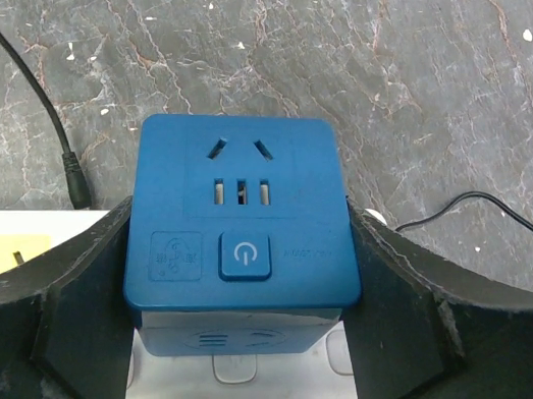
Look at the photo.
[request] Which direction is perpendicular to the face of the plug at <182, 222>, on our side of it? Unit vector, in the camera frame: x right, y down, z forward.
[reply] x=0.16, y=-0.41, z=-0.90
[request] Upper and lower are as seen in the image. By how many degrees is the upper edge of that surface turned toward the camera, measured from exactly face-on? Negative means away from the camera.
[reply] -21
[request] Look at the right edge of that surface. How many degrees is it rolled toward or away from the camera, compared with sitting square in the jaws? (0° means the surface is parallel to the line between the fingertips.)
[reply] away by 7°
